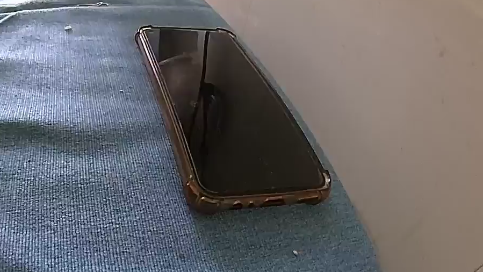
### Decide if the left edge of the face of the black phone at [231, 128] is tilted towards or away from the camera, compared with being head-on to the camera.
Towards the camera

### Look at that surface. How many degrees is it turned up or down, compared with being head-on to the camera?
49° up

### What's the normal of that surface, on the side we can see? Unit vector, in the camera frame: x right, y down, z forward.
[0.27, -0.71, -0.65]

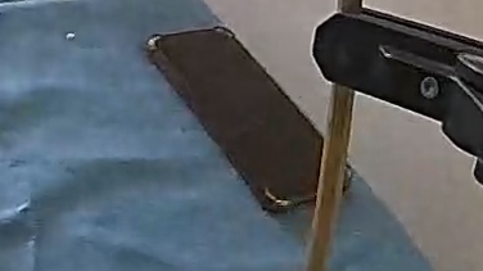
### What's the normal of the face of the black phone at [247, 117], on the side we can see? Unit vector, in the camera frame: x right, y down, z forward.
[0.35, -0.70, -0.62]

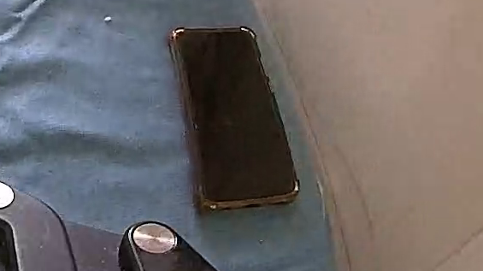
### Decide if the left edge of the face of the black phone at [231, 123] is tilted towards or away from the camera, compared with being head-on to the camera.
Towards the camera

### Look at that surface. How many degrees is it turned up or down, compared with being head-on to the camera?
36° up

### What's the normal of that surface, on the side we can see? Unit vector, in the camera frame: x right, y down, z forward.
[0.30, -0.55, -0.78]

